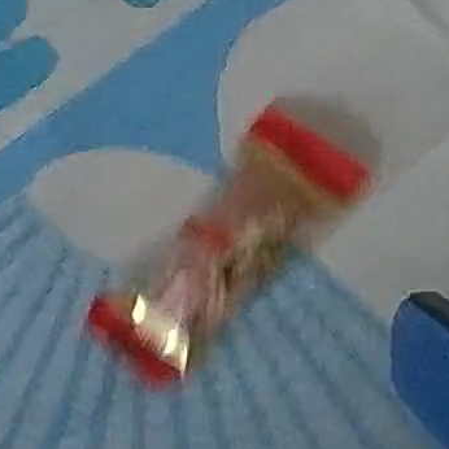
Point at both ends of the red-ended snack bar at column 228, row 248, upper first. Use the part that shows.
column 328, row 129 and column 125, row 364
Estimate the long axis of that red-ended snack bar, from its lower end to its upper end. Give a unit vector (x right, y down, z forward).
(0.64, -0.74, 0.17)
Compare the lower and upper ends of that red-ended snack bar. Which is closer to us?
Lower.
